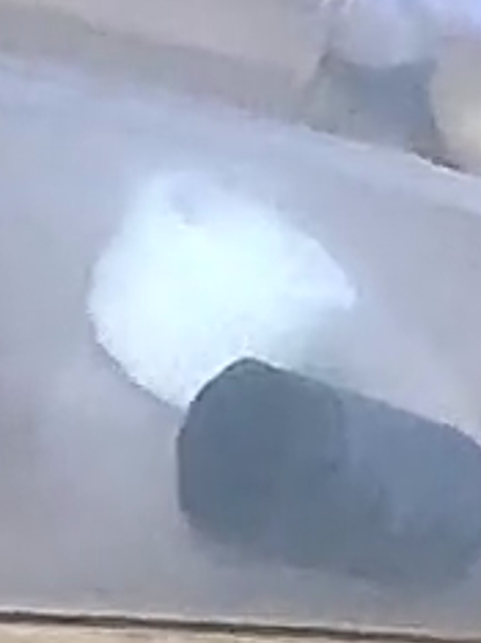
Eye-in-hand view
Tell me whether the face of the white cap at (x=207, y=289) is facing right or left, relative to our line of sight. Right
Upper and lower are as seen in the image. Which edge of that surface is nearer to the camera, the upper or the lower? Upper
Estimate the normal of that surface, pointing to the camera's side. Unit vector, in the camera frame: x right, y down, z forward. [0.41, 0.67, -0.61]
